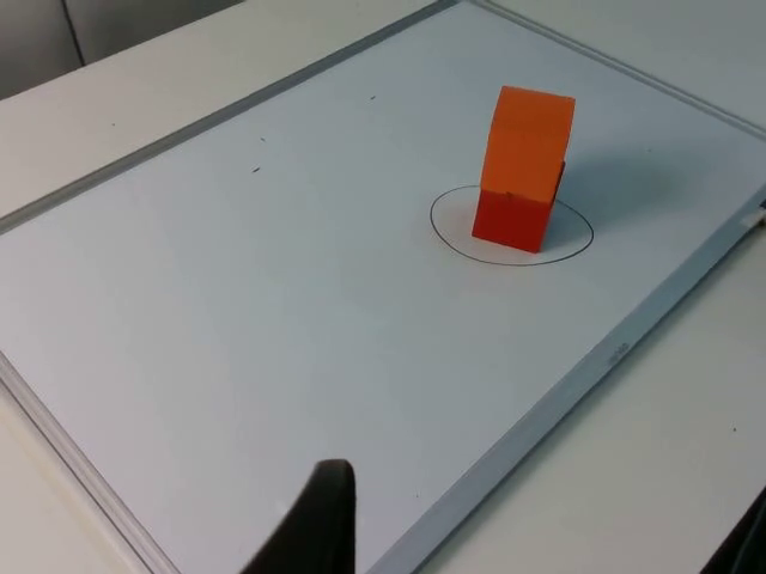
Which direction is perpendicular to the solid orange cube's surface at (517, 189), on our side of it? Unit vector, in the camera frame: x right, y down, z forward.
[-0.33, 0.69, -0.65]
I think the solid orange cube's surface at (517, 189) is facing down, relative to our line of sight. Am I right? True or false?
true
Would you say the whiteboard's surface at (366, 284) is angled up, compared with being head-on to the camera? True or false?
true
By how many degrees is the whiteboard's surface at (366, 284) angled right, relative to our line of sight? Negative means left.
0
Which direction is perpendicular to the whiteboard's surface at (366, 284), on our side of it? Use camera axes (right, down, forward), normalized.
[0.01, -0.67, -0.74]
